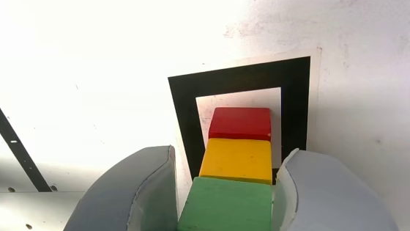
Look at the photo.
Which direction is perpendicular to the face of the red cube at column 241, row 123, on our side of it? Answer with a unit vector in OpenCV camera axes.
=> [-0.04, -0.90, -0.43]
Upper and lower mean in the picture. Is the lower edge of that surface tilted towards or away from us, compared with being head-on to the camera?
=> towards
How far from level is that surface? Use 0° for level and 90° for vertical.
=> 89 degrees
